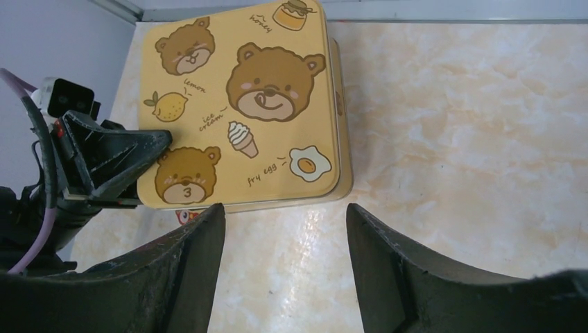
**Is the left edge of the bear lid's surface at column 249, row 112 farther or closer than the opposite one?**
Farther.

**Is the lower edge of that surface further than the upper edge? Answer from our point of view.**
No.

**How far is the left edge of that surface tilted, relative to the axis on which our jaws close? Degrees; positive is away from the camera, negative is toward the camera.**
14

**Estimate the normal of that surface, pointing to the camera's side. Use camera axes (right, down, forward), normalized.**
[-0.23, -0.12, -0.97]

